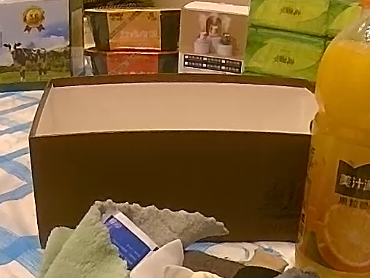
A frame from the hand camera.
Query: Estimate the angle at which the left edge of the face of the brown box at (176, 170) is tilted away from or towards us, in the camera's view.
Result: 7° towards us
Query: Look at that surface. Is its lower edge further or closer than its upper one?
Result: further
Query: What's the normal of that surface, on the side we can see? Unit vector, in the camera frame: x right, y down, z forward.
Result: x=0.13, y=0.35, z=-0.93
